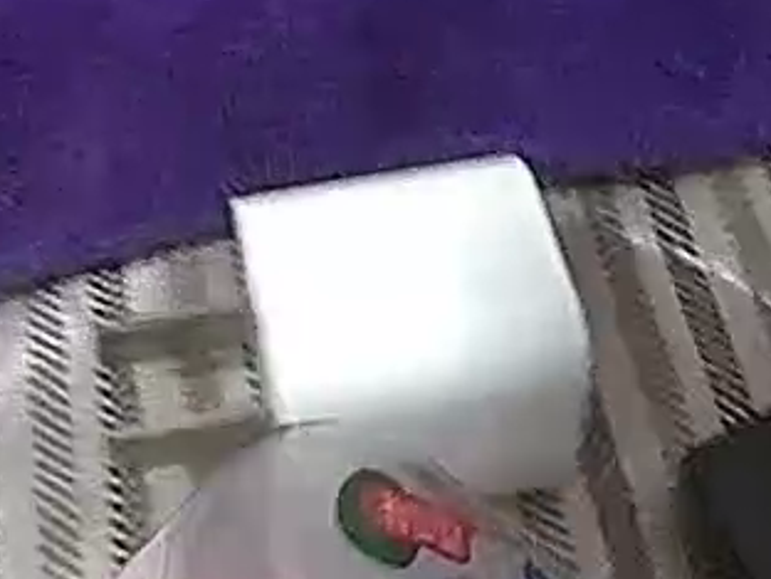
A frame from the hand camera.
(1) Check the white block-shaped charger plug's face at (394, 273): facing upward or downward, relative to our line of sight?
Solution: upward
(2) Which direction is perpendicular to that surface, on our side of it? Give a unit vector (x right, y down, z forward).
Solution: (0.02, -0.60, -0.80)
